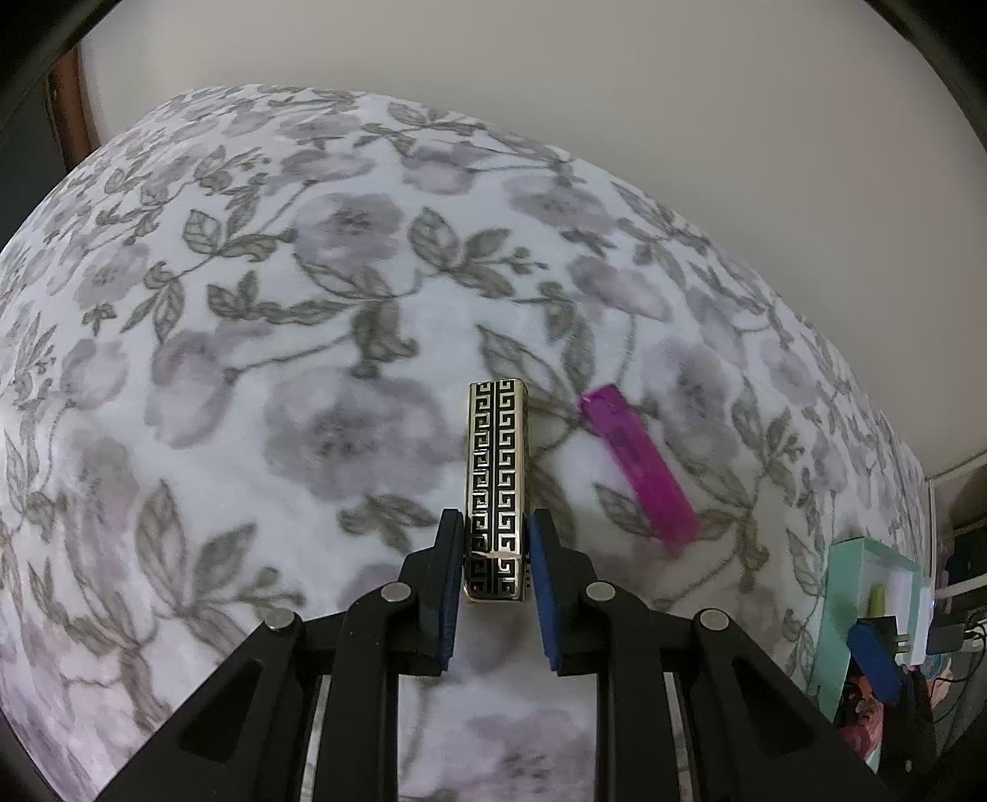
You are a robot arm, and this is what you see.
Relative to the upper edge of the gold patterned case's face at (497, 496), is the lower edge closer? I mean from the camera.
Yes
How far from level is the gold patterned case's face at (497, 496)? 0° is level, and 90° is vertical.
21 degrees
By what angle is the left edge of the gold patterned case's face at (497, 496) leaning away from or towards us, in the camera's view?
Away by 7 degrees
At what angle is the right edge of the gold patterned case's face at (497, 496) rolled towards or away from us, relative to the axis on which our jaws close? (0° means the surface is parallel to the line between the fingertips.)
Towards by 9 degrees
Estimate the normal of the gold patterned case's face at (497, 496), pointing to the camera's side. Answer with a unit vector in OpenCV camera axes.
(-0.14, -0.43, -0.89)
